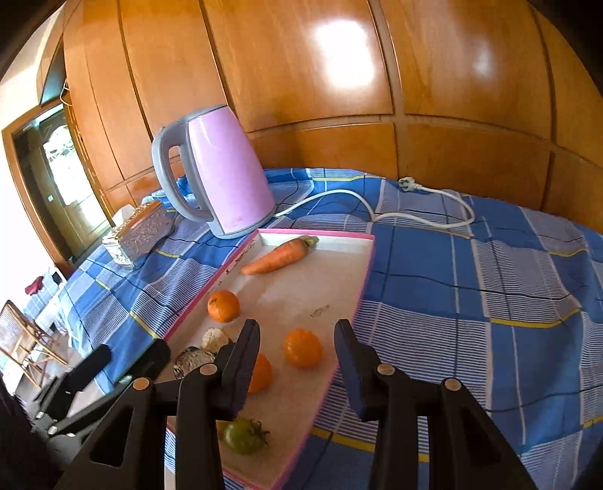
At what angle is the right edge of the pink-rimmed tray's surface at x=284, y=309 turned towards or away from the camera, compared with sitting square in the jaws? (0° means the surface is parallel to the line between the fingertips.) 12° towards the camera
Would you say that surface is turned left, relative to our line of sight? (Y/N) Y
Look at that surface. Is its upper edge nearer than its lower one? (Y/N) N
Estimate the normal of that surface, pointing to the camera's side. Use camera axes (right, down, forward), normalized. (-0.19, -0.80, -0.57)
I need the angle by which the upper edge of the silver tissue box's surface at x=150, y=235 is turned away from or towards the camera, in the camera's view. 3° away from the camera
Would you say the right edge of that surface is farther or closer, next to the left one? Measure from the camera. farther
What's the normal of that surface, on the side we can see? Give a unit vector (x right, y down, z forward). (0.92, 0.00, -0.38)
